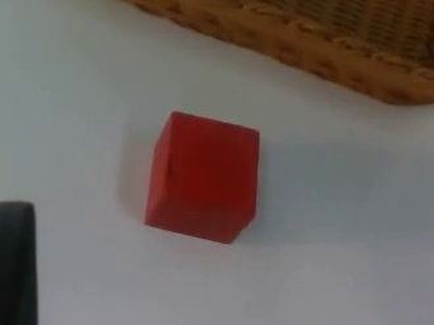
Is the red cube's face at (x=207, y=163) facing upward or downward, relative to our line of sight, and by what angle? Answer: 25° up
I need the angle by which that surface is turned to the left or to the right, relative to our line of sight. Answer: 16° right
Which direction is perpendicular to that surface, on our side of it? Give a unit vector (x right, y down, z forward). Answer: x=0.25, y=-0.42, z=-0.87
